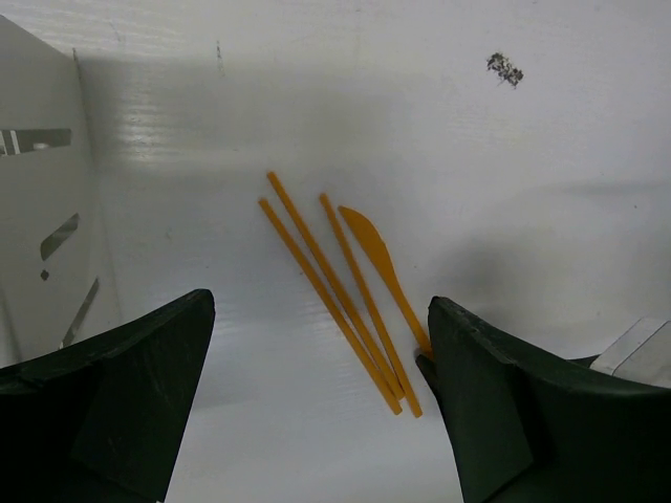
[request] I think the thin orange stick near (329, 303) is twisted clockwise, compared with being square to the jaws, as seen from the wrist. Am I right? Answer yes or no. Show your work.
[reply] Ends: upper (261, 198); lower (399, 412)
Axis, lower to upper (right, down, forward): [-0.47, -0.78, -0.41]
Fingers: [0.01, -0.77, 0.64]
Result: no
